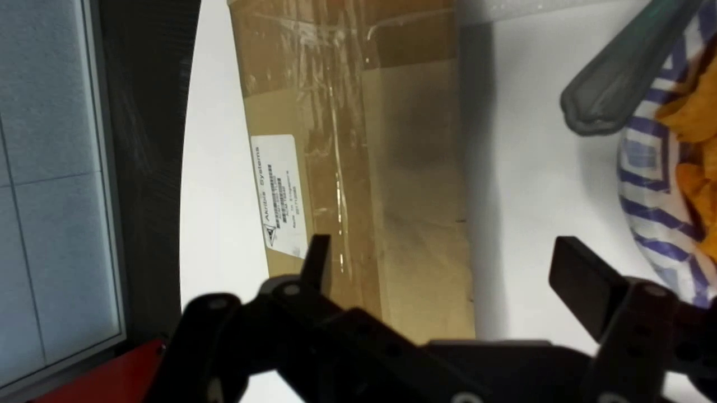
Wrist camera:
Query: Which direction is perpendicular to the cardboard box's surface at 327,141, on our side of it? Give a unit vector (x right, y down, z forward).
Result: [-0.71, 0.22, -0.67]
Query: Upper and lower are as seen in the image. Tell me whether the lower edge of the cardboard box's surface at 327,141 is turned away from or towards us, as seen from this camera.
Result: away
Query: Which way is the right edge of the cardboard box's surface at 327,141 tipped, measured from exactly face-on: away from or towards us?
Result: towards
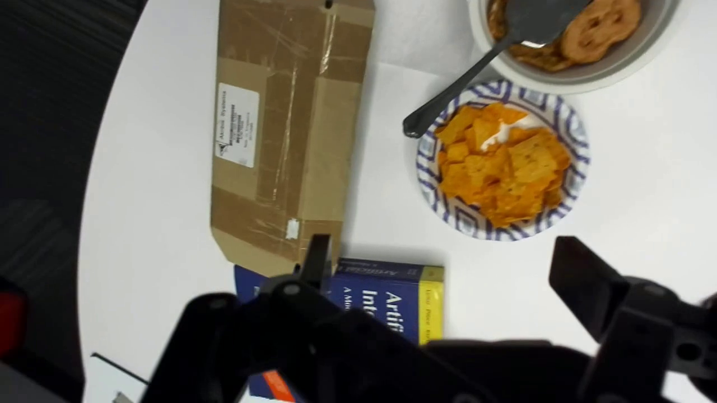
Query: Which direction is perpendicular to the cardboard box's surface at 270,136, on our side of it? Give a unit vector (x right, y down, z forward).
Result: [-0.44, 0.25, -0.86]
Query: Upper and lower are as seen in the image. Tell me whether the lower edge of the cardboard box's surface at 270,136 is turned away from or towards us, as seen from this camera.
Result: away
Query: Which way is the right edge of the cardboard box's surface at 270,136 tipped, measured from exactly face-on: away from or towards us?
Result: towards
